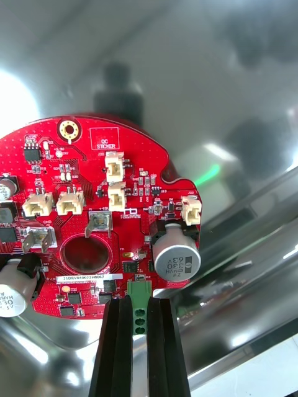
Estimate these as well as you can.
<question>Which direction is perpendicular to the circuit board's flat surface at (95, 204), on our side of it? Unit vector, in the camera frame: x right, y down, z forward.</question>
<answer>[0.13, 0.41, -0.90]</answer>
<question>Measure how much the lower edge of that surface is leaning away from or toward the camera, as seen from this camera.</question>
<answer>away from the camera by 26 degrees</answer>
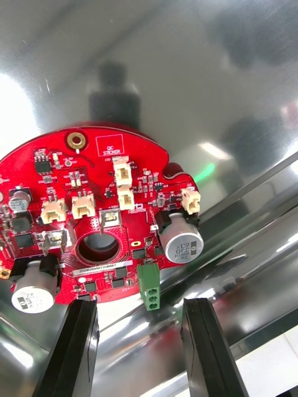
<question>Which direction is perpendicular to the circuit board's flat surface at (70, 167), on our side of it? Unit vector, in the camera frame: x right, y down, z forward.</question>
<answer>[0.19, 0.50, -0.84]</answer>
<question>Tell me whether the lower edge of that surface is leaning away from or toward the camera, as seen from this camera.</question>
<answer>away from the camera</answer>
